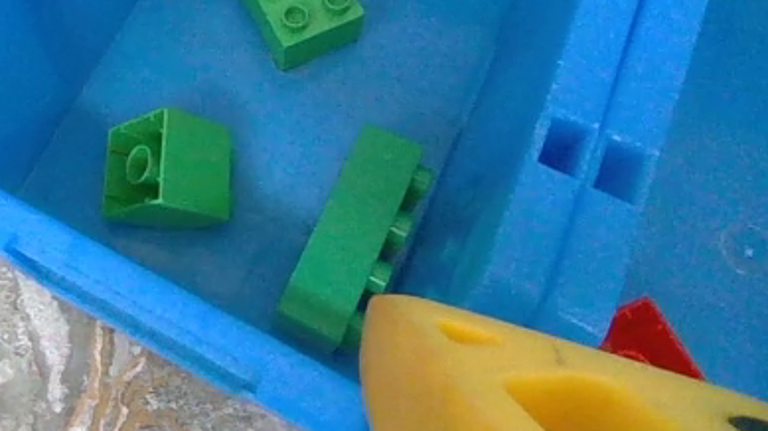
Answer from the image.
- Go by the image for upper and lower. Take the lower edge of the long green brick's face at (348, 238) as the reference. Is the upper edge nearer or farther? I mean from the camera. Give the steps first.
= Normal (right, down, forward): (0.15, -0.26, -0.95)
Result: farther
